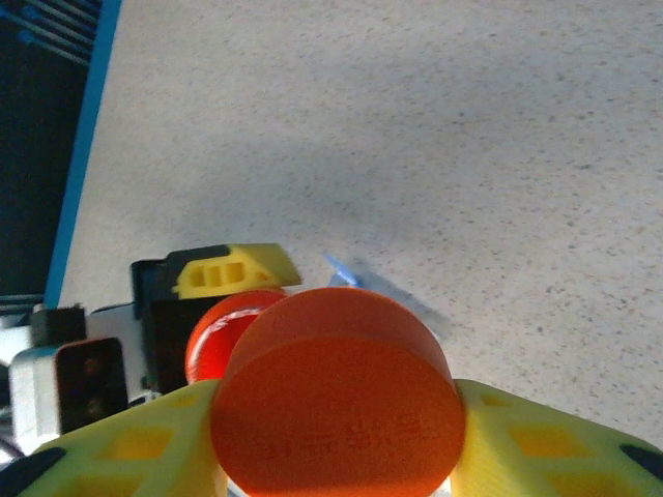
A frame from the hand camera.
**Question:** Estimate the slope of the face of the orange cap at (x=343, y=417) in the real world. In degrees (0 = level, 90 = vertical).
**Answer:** 38°

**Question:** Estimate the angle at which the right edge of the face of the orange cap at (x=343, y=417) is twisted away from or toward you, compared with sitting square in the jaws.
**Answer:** away by 1°

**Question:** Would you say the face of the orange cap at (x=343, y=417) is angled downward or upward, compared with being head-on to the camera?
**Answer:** down

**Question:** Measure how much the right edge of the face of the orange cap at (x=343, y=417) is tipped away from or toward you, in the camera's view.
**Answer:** away by 3°

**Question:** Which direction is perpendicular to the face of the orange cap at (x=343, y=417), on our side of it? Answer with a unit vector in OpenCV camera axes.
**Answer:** [0.01, 0.29, -0.96]

